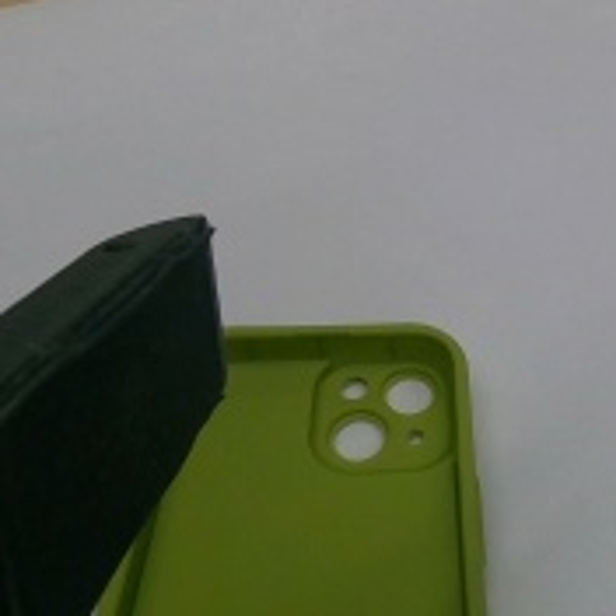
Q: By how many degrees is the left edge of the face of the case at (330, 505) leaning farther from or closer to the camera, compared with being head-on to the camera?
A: 4 degrees farther
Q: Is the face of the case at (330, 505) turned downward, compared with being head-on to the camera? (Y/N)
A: N
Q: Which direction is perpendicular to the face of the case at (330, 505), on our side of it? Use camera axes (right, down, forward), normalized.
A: [-0.07, -0.69, -0.72]
